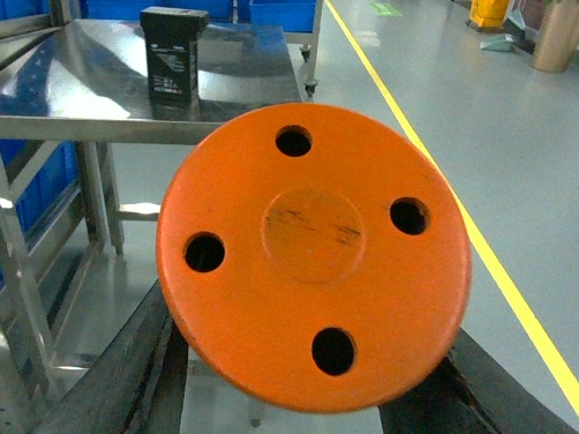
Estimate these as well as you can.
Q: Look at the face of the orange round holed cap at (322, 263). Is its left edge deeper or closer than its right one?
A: closer
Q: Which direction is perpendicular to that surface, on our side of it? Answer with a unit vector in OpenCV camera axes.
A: (0.10, -0.04, -0.99)
